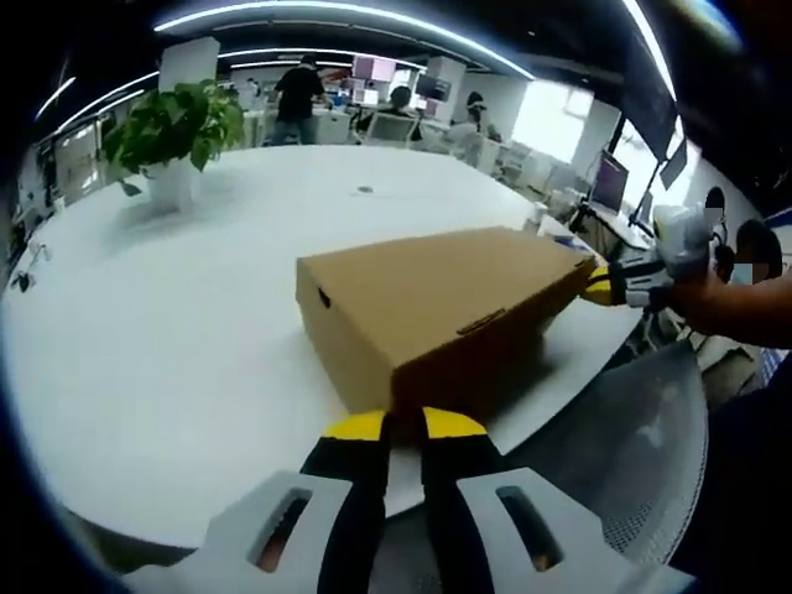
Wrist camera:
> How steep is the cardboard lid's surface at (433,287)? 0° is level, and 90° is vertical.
14 degrees.
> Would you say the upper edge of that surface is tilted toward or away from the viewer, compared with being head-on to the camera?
Away from the viewer.
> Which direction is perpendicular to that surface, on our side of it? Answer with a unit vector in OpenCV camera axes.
x=0.06, y=-0.86, z=-0.51
